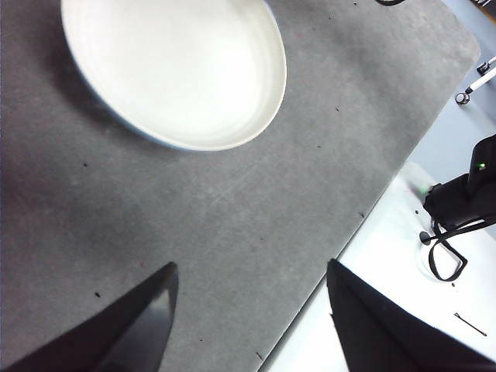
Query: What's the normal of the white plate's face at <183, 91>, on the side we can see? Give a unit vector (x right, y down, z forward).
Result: [0.39, -0.09, -0.92]
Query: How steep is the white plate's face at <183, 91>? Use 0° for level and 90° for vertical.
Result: 17°.
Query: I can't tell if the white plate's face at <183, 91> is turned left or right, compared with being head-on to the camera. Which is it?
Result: Right.
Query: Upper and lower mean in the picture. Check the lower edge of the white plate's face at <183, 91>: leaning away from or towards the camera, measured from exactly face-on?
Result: Towards.
